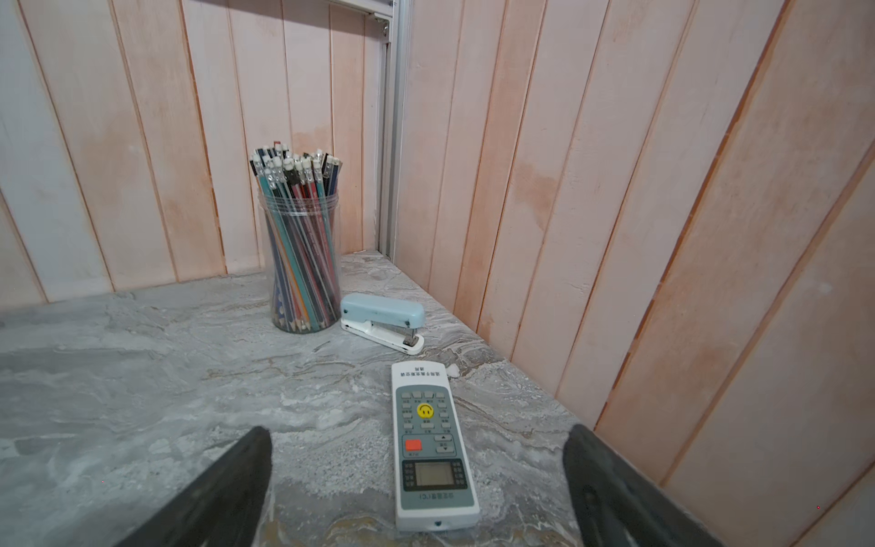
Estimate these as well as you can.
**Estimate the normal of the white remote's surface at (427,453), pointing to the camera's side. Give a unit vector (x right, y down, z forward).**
(0.12, -0.89, -0.44)

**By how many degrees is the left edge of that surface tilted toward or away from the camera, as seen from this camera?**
8 degrees toward.

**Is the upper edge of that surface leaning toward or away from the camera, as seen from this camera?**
Away.

